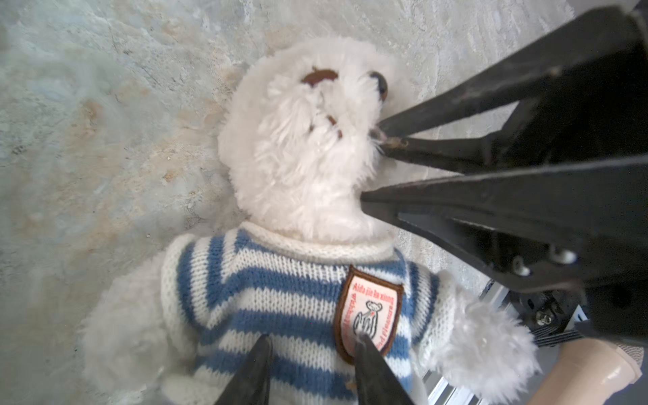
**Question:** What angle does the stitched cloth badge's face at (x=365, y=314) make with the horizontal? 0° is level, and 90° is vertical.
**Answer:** 4 degrees

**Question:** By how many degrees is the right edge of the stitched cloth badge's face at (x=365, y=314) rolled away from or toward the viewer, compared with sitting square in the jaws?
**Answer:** 13 degrees away from the viewer

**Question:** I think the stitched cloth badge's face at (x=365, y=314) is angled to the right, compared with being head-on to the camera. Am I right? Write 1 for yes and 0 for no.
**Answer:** 1

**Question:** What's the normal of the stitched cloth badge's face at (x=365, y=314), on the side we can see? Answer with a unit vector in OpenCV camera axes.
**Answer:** x=0.29, y=-0.21, z=-0.94

